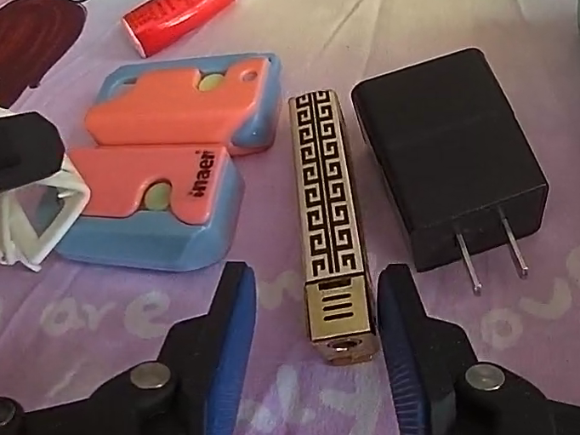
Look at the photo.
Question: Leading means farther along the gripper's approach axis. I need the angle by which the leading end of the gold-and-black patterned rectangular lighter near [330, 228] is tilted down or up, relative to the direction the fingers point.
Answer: up by 38°

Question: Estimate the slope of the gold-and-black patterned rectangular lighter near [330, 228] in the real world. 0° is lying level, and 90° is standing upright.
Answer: 5°

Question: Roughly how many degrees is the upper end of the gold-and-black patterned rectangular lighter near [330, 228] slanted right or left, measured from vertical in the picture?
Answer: left by 6°

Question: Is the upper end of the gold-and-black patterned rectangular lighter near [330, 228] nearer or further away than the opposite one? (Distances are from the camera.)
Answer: further away

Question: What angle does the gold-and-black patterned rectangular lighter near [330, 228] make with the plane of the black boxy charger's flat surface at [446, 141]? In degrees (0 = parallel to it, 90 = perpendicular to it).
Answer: 1°

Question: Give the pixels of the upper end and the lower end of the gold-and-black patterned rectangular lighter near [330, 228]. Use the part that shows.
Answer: [315, 91] and [345, 364]

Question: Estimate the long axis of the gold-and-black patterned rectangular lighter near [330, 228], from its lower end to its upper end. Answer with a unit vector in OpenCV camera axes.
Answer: [-0.06, -0.88, 0.48]

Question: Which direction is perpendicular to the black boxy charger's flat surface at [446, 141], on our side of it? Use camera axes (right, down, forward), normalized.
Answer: [-0.27, -0.44, -0.86]

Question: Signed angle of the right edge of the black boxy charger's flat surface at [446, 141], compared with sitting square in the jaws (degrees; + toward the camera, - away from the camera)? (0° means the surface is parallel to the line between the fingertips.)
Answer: 14

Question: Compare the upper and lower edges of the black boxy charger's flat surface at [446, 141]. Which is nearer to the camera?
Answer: lower

